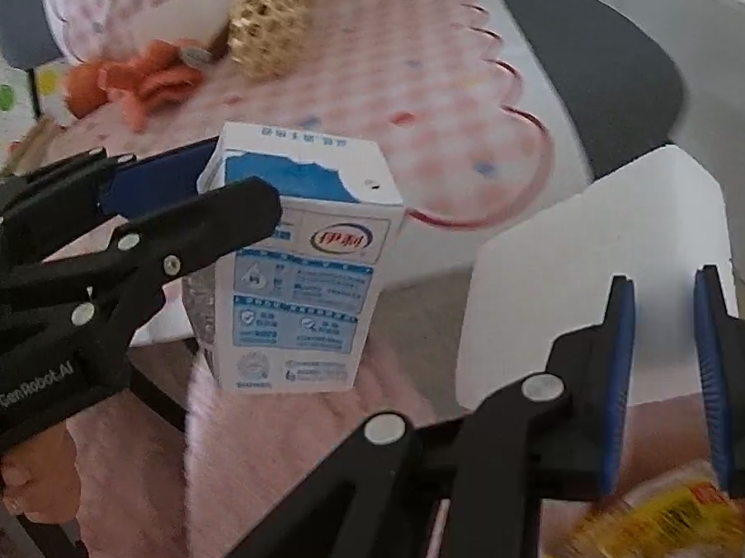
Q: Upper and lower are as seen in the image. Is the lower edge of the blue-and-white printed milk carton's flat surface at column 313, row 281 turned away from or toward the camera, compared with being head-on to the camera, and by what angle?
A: 47 degrees away from the camera
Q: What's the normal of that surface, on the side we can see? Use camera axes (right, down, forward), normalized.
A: x=0.10, y=0.73, z=-0.68
